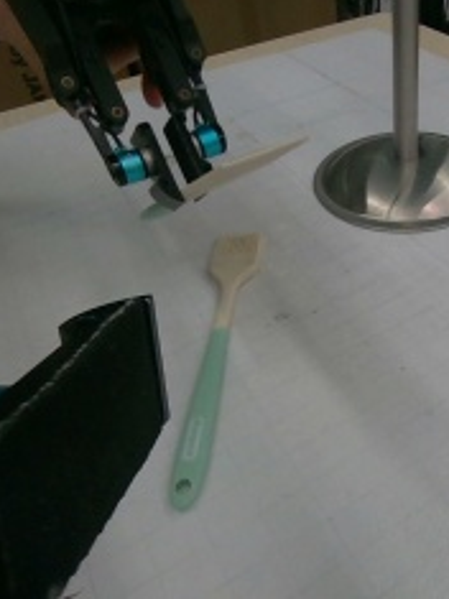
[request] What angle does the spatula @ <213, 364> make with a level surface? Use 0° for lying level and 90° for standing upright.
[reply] 1 deg
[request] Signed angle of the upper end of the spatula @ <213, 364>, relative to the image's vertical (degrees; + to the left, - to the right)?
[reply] -11
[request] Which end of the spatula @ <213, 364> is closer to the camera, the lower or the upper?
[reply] The lower end
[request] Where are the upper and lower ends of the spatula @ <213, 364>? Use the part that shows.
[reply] <239, 231> and <184, 509>
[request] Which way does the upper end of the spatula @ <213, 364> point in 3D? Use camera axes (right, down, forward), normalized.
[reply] [0.13, -0.68, 0.72]
